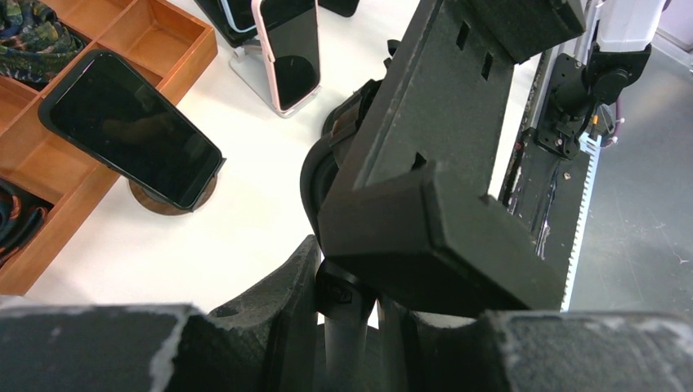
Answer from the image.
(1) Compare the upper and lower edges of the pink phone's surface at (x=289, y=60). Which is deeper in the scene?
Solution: Lower
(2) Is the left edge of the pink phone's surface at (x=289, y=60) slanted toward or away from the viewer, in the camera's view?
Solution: Toward
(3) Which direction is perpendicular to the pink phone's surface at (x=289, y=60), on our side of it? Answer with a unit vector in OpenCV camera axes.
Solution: [0.75, 0.59, -0.31]
